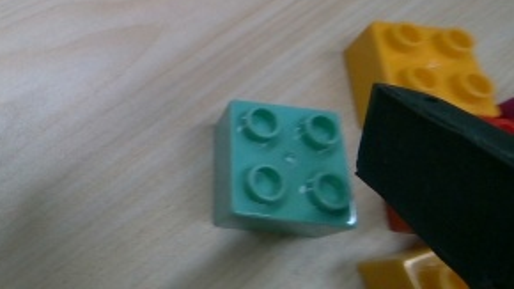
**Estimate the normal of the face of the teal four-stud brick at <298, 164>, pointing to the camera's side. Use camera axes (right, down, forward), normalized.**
x=0.32, y=-0.33, z=-0.89

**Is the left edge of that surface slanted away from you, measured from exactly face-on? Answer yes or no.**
no

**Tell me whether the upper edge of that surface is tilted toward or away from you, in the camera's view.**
away

